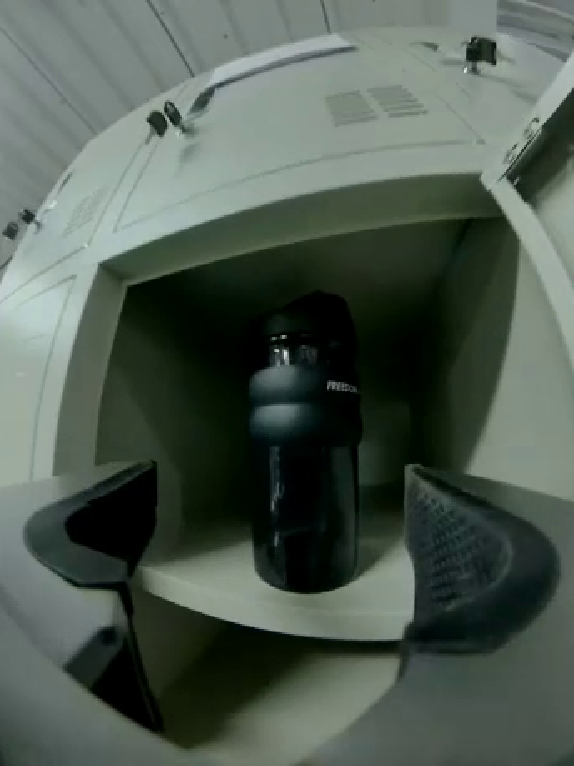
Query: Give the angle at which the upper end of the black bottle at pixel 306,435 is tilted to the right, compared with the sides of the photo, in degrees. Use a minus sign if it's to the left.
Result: 0
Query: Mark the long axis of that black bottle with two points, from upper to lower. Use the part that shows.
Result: 302,293 and 304,593
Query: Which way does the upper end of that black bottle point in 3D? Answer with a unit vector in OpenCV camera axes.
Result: [0.00, -0.99, 0.15]
